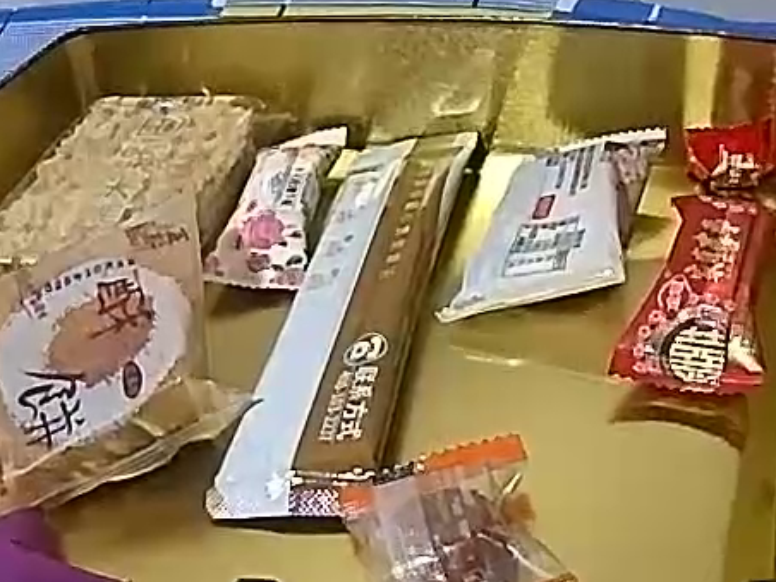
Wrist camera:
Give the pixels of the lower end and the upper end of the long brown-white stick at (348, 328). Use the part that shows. (265, 542) and (436, 115)
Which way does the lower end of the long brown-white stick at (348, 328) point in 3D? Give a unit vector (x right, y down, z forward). [-0.23, 0.60, -0.77]
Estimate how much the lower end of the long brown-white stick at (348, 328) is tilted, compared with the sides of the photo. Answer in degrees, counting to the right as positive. -22
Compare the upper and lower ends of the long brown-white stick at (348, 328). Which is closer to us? The lower end
